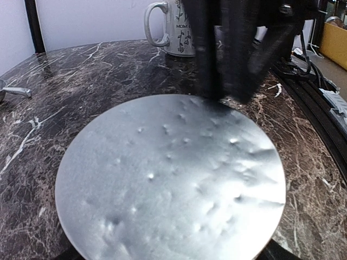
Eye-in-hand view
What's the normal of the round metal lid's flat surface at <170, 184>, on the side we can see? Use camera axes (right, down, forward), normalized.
x=-0.03, y=-0.77, z=-0.63
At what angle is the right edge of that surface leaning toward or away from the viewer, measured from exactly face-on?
3 degrees toward the viewer
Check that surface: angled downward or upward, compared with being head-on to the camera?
upward
